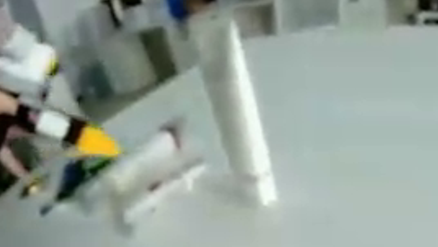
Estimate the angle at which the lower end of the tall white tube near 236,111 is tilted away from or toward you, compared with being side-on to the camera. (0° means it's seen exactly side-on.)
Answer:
20° away from me
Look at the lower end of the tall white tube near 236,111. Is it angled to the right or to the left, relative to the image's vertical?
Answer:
to the right
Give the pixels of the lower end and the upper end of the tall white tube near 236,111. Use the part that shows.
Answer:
262,205 and 207,18
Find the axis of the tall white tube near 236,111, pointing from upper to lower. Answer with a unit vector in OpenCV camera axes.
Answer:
(0.28, 0.90, 0.33)
